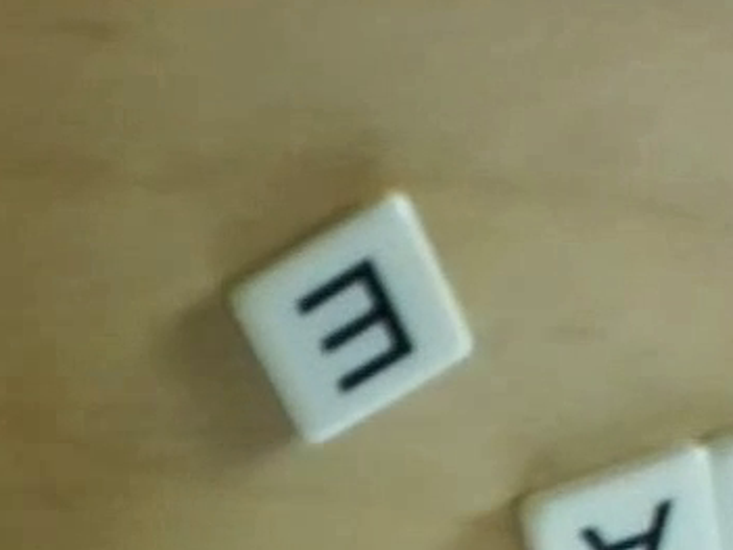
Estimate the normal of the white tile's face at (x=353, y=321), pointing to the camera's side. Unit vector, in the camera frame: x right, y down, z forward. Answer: [0.28, 0.22, -0.94]
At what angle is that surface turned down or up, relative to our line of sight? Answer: down by 15°
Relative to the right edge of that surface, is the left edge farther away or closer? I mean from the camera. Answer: closer
